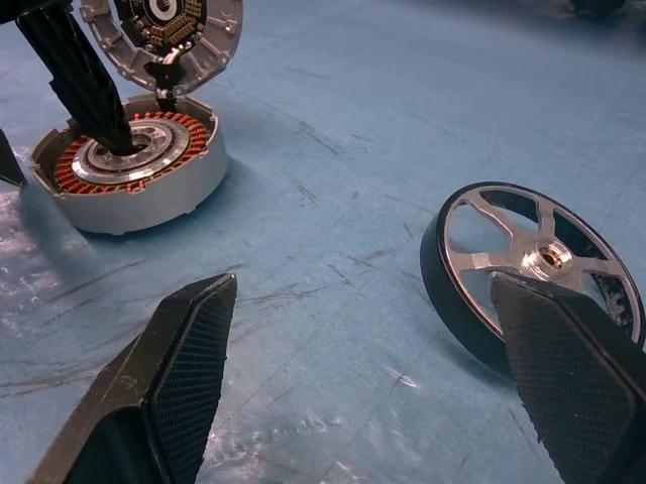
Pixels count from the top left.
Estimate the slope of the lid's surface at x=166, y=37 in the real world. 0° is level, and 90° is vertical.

74°.

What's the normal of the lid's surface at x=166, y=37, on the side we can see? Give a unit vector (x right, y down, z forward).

(0.12, 0.52, -0.84)

